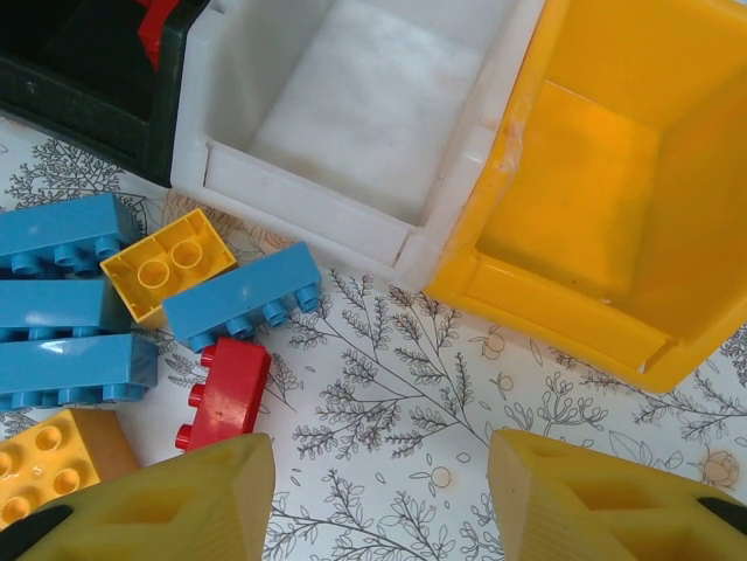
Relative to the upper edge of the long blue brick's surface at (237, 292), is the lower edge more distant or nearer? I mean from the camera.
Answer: Nearer
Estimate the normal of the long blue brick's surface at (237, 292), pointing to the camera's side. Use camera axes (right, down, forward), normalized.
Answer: (0.13, -0.28, -0.95)
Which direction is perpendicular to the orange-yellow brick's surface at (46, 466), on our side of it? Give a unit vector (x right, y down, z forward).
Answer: (0.14, -0.32, -0.94)
